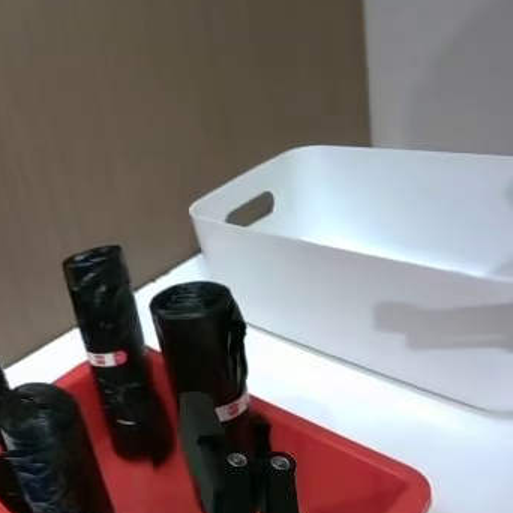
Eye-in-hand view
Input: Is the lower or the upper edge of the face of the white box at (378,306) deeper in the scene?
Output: The lower edge
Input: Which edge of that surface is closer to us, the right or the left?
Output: The right edge
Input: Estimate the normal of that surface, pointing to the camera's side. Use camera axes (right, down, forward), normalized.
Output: x=-0.62, y=0.48, z=-0.62
